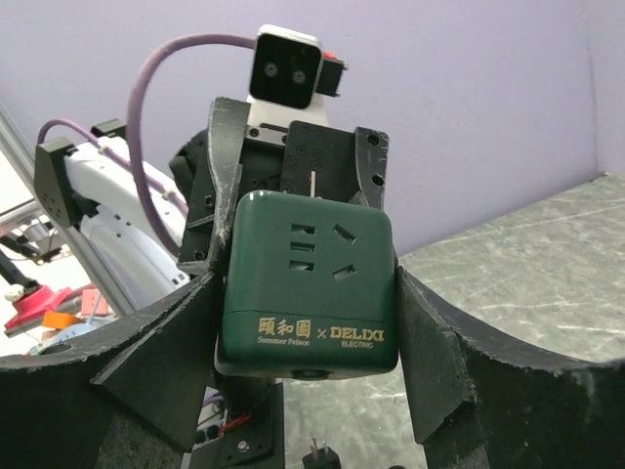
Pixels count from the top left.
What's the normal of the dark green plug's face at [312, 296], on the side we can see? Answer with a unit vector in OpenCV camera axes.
x=0.22, y=-0.39, z=-0.89

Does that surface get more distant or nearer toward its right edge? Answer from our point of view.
more distant

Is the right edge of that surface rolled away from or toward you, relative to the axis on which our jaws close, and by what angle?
15 deg away from me

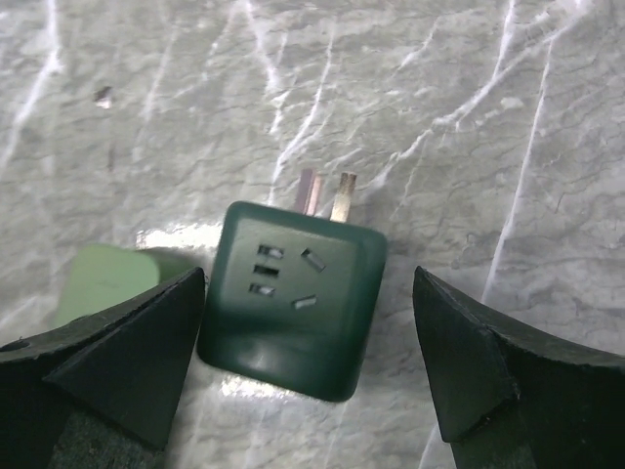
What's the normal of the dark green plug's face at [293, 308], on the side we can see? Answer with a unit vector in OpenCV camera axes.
x=-0.19, y=-0.02, z=-0.98

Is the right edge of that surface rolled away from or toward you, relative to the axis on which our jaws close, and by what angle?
9 deg toward me

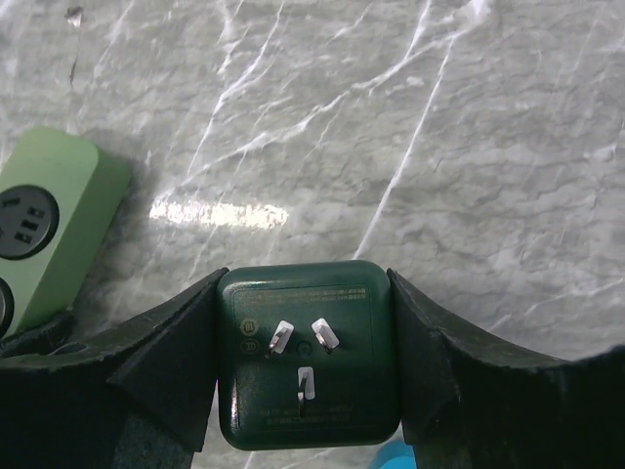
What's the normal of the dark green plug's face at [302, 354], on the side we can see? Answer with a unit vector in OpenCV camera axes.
x=-0.04, y=-0.18, z=-0.98

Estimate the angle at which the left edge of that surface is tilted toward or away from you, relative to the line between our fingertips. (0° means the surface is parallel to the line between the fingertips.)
1 deg away from me

